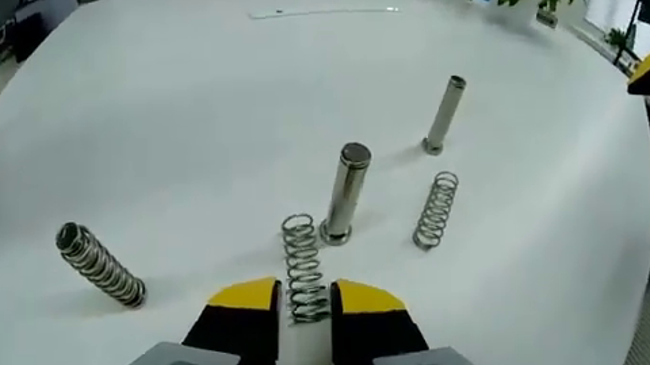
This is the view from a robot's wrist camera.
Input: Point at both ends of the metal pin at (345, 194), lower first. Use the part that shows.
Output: (331, 245) and (358, 143)
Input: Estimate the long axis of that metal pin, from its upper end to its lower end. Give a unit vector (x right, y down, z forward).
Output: (-0.10, 0.64, 0.76)
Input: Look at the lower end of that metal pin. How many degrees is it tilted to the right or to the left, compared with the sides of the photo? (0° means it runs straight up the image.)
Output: left by 15 degrees
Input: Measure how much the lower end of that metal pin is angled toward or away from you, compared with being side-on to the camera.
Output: away by 53 degrees
